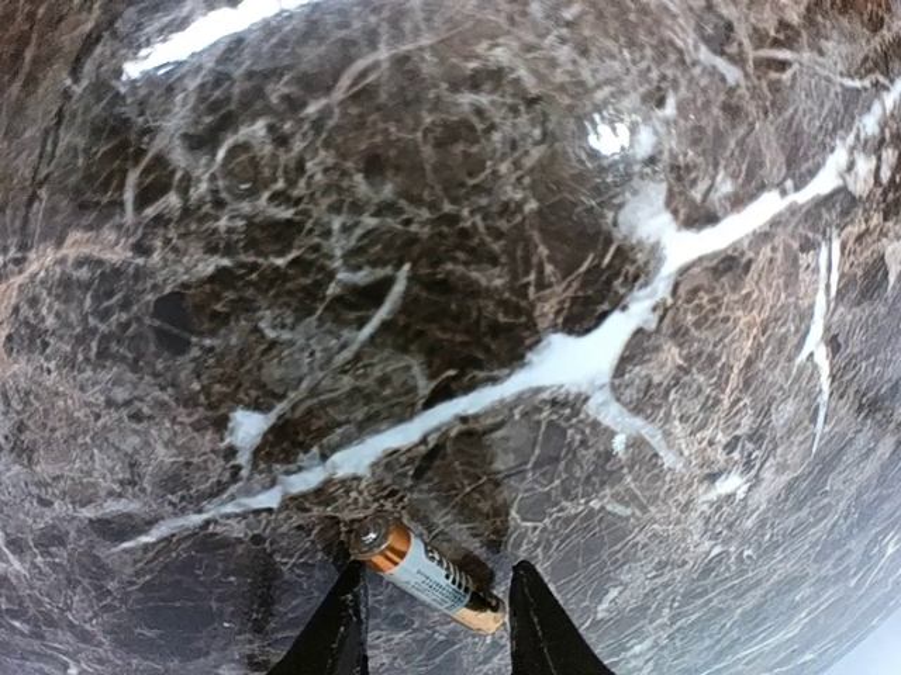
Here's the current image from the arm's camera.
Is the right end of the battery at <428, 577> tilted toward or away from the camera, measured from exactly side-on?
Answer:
Away from the camera.
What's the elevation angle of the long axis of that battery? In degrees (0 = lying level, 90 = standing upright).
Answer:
1°.
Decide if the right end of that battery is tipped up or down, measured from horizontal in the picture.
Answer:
Down.
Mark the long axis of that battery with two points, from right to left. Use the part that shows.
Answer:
<501, 625> and <358, 525>
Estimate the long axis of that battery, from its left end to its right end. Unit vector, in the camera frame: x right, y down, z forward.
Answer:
(0.56, 0.71, 0.43)
